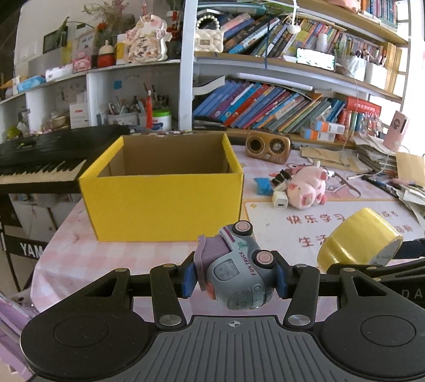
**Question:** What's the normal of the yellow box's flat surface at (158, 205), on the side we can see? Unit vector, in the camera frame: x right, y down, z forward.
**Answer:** x=0.07, y=0.50, z=-0.86

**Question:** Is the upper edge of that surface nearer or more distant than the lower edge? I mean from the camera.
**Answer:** Nearer

